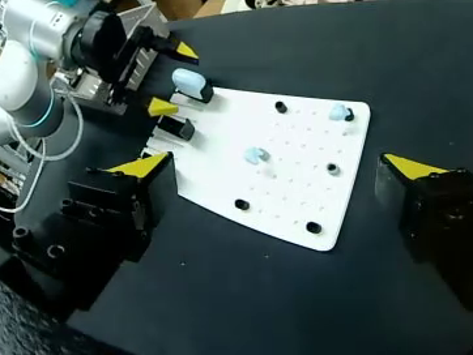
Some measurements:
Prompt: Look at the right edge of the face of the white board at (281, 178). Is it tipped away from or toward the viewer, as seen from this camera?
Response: Toward.

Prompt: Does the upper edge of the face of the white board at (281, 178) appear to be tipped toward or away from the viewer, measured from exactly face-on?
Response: Away.

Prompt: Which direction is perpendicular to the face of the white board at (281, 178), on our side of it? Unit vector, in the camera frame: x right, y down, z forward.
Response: [-0.49, -0.30, -0.82]

